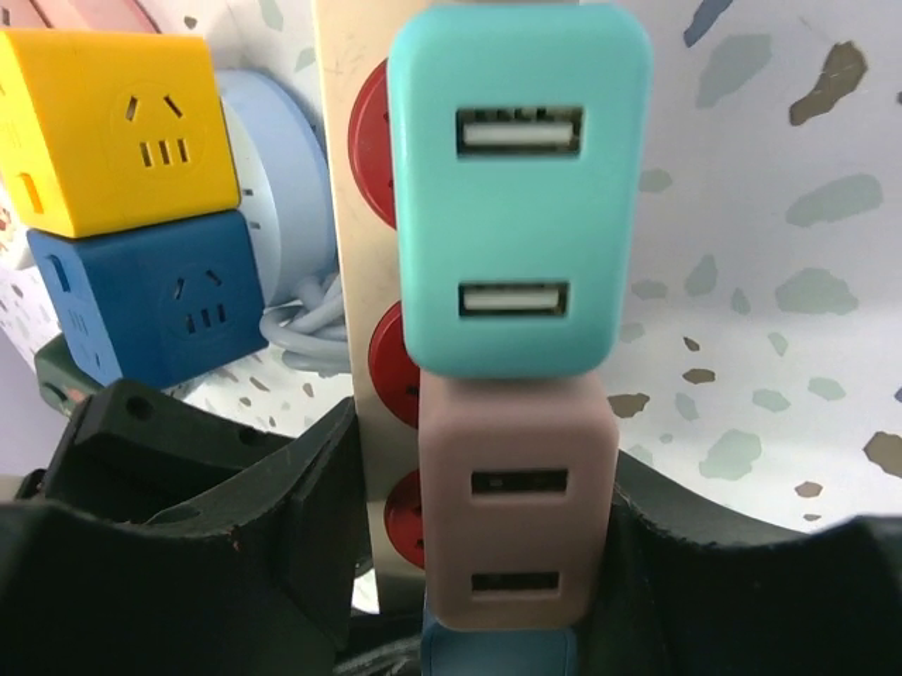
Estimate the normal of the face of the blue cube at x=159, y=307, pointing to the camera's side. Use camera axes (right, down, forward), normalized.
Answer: x=0.76, y=0.22, z=-0.62
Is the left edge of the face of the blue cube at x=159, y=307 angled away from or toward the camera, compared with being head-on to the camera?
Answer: Toward
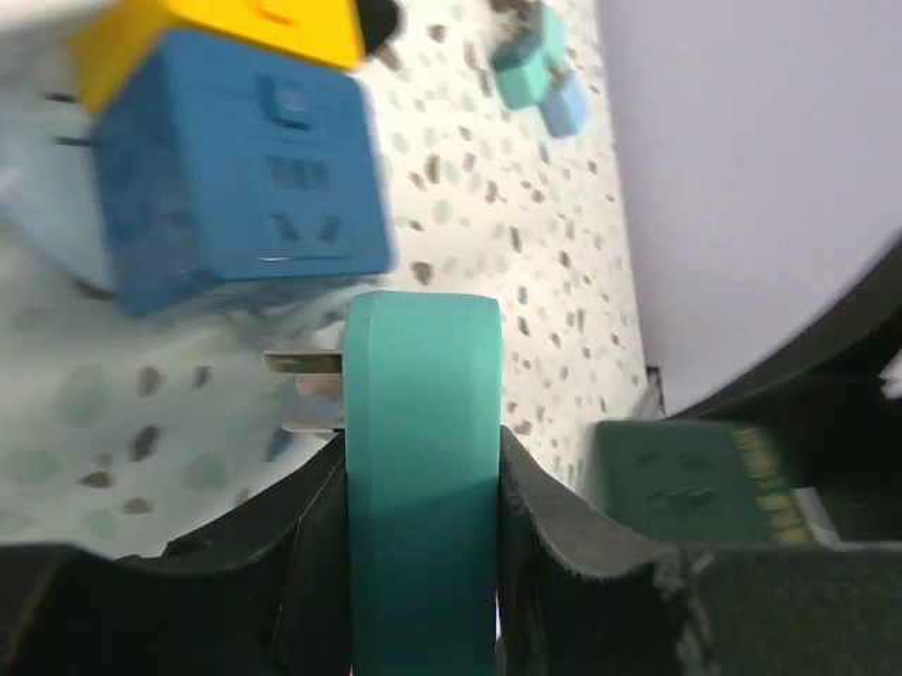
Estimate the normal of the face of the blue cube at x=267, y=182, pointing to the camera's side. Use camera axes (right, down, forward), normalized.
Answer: x=0.74, y=-0.12, z=-0.66
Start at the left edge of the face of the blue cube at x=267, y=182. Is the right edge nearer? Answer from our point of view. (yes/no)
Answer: No
